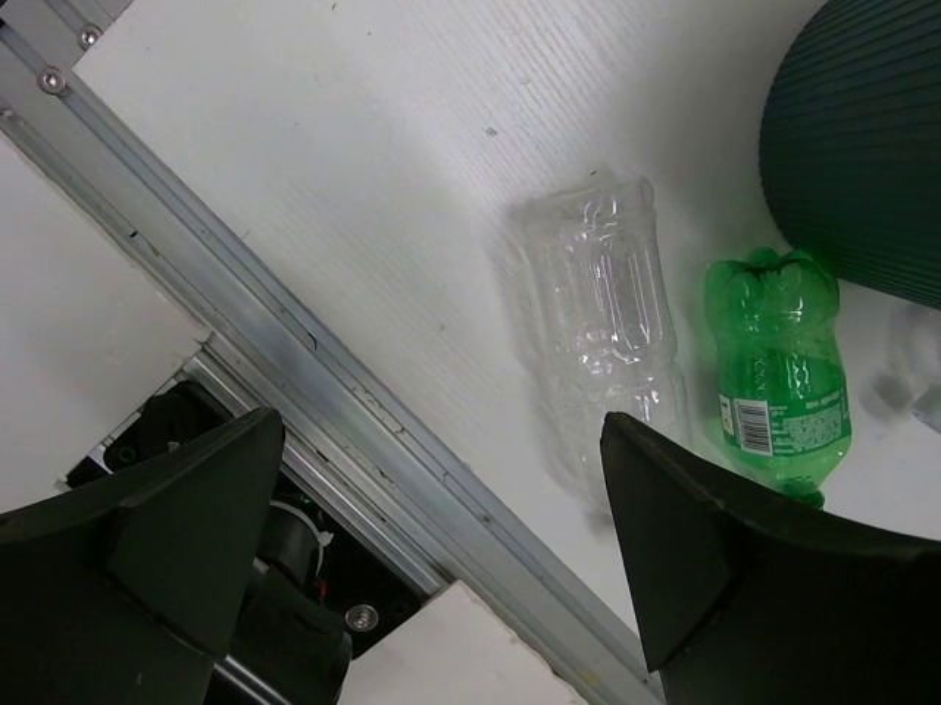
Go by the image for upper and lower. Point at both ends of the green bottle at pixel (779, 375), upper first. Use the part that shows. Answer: (764, 249) and (794, 505)
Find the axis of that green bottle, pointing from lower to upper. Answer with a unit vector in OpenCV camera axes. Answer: [-0.22, -0.96, -0.19]
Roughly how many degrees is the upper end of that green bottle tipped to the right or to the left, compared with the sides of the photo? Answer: 7 deg to the left.
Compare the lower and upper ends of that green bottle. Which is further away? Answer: The lower end.
